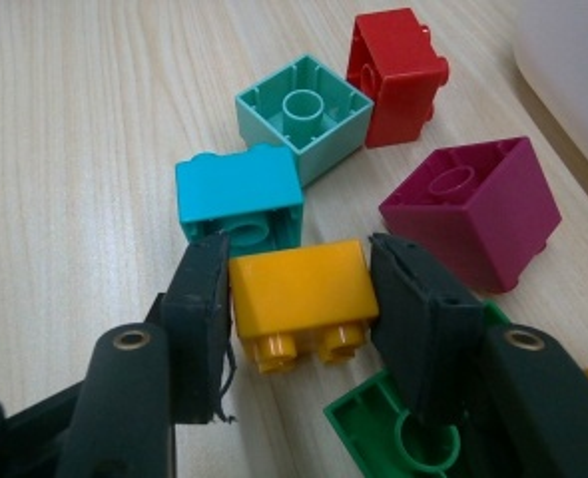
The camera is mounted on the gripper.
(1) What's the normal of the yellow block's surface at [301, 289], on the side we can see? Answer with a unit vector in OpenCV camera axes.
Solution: [0.16, -0.36, -0.92]
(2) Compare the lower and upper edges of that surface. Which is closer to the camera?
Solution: The lower edge.
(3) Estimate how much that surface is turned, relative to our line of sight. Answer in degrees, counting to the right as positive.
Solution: 10
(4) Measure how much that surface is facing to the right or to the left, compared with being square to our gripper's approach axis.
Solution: 6 degrees to the right.
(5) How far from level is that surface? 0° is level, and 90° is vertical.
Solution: 10 degrees.
